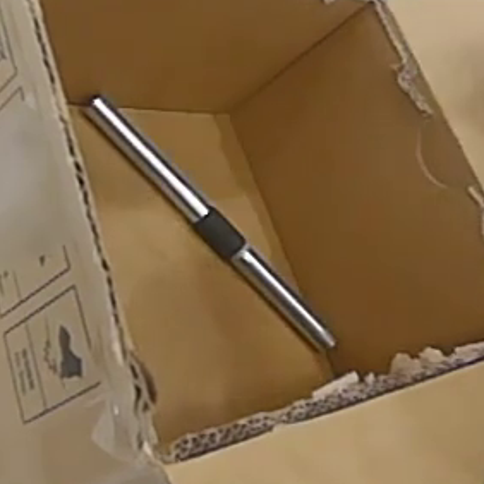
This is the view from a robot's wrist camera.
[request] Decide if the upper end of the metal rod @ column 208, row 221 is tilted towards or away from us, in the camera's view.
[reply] Towards us
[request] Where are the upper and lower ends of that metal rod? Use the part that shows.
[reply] column 90, row 99 and column 332, row 349
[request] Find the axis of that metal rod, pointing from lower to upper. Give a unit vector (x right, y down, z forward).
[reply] (-0.67, -0.69, -0.28)
